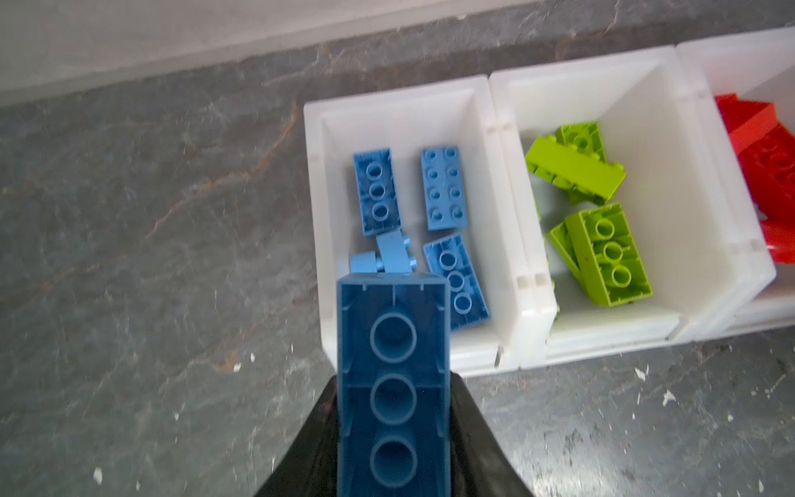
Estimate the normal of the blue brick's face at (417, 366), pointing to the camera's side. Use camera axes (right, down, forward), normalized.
x=-0.04, y=-0.02, z=-1.00
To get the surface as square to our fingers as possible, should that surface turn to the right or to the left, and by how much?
Turn it right by 4 degrees
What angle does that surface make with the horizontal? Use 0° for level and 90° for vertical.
6 degrees
